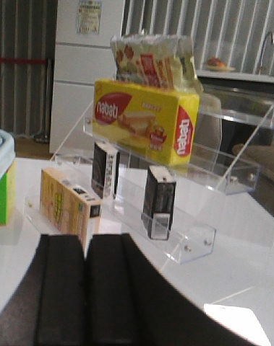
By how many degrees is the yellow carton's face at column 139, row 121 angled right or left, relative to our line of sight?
left by 49 degrees

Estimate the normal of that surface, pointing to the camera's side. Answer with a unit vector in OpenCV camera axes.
[-0.76, 0.13, -0.63]

